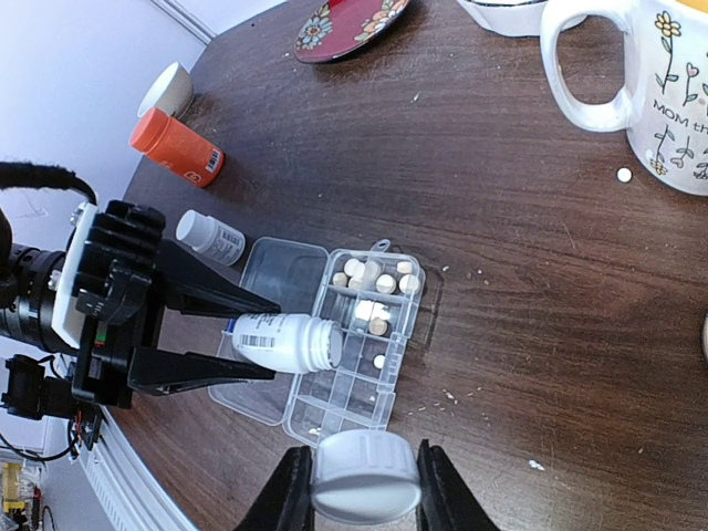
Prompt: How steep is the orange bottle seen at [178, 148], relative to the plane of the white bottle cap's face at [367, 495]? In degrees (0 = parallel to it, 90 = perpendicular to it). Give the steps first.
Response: Ends: right [218, 173]; left [137, 124]
Axis, left to right (right, down, forward): x=0.55, y=0.32, z=0.77
Other normal: x=0.01, y=0.34, z=-0.94
Result: 37°

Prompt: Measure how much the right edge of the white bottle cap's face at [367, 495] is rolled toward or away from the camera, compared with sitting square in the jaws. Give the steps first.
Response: Normal (right, down, forward): x=0.01, y=0.34, z=-0.94
Line between the fingertips: x=1.00, y=-0.02, z=-0.03
Result: away by 2°

